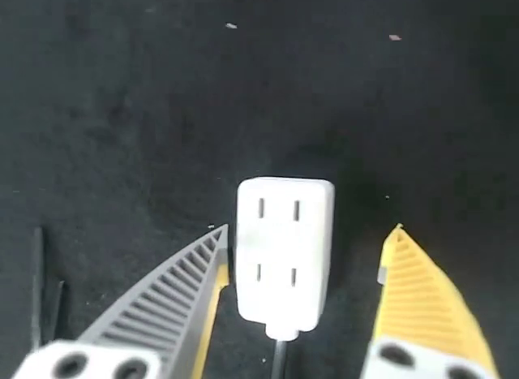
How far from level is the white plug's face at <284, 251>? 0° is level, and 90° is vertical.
3°

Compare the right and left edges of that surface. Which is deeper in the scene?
the left edge

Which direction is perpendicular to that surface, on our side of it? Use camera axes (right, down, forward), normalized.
x=-0.28, y=0.05, z=-0.96

